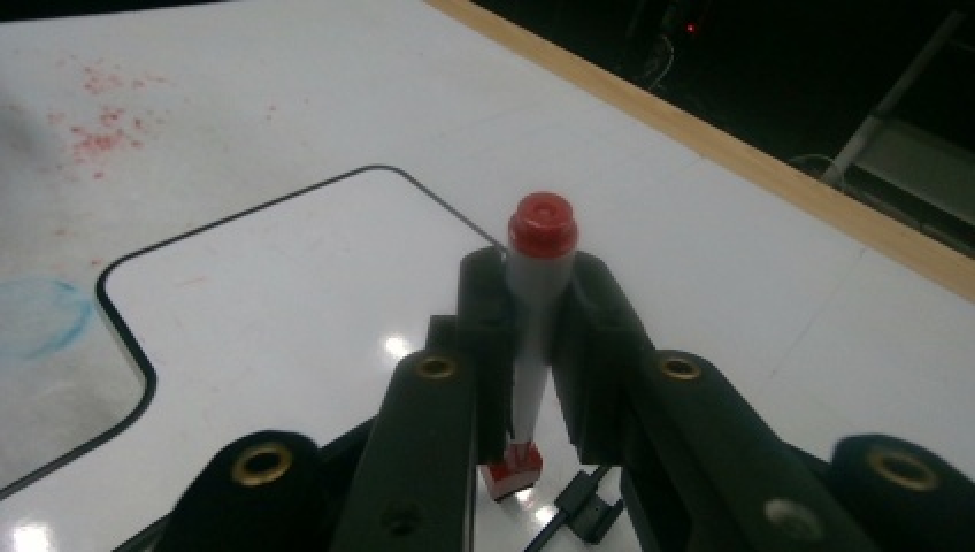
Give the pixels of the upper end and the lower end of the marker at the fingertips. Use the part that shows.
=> x=544, y=193 and x=522, y=502
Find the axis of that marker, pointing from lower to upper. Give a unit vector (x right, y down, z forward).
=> x=-0.01, y=-0.79, z=-0.61
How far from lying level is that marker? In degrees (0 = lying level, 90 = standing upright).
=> 78 degrees
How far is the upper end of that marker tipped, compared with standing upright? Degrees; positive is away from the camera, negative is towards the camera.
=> 4
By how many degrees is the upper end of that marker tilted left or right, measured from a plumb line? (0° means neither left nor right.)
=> left by 11 degrees
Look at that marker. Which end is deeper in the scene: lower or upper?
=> the lower end
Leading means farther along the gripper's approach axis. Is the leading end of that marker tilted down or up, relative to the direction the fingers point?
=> down
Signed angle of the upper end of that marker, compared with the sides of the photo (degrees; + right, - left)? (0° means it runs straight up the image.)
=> 4
